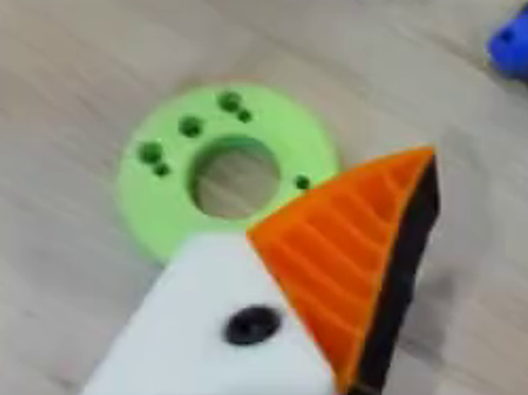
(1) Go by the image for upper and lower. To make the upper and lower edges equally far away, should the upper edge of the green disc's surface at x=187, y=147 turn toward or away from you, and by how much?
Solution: turn it toward me by 16 degrees
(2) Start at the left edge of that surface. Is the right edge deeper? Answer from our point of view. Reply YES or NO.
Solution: NO
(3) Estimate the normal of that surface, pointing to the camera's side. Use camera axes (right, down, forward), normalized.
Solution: [-0.08, -0.22, -0.97]
